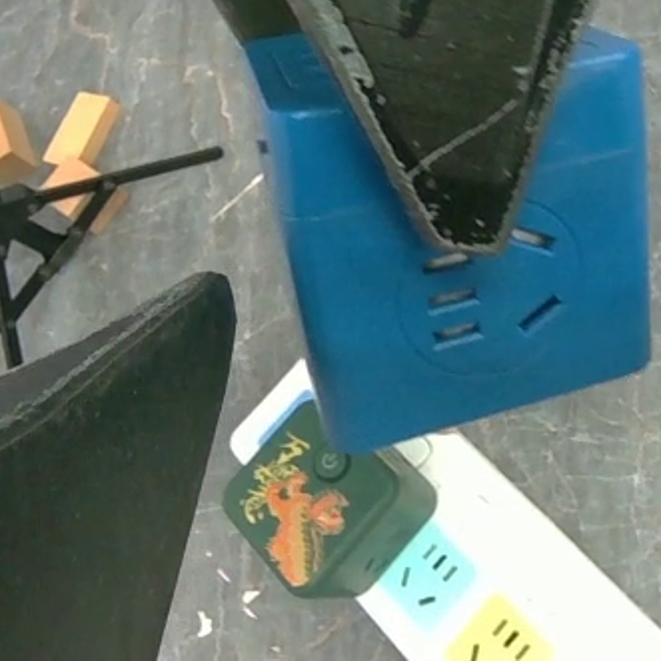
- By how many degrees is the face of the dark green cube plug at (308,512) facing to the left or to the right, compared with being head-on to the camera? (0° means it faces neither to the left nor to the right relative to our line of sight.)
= 24° to the left
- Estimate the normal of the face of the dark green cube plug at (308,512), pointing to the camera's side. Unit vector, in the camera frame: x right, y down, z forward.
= x=-0.38, y=-0.27, z=-0.89
